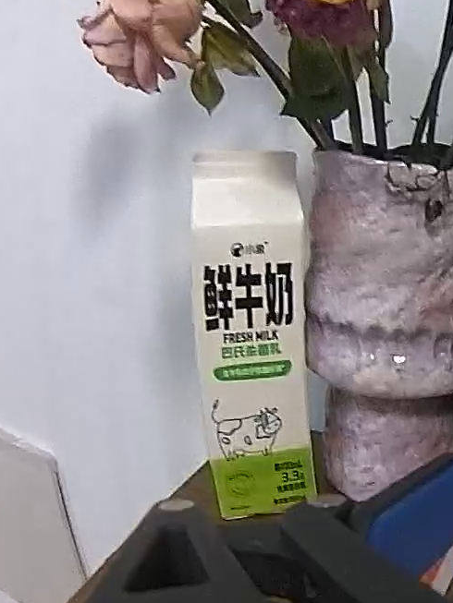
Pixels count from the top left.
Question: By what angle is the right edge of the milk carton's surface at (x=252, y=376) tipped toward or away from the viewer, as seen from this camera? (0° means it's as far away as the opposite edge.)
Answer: away by 7°

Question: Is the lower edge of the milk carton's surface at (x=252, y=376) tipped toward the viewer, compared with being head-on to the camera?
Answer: no

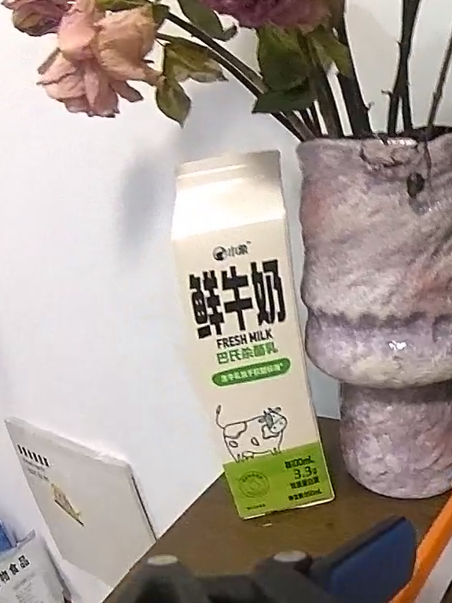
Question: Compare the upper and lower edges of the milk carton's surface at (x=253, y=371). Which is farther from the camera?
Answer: lower

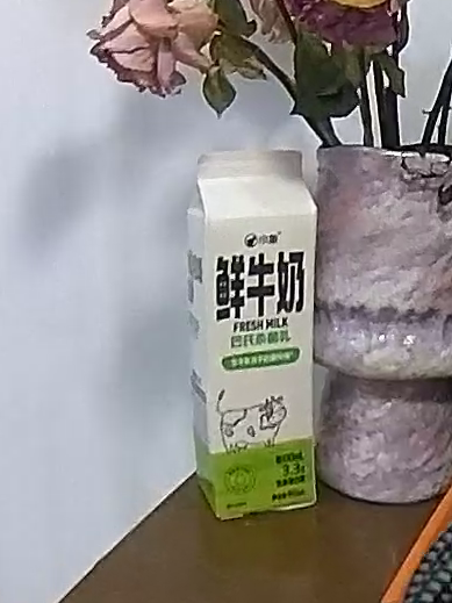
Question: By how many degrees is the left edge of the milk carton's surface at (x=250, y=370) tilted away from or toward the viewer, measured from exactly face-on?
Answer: toward by 13°

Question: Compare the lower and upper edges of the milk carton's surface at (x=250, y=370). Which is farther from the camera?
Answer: lower

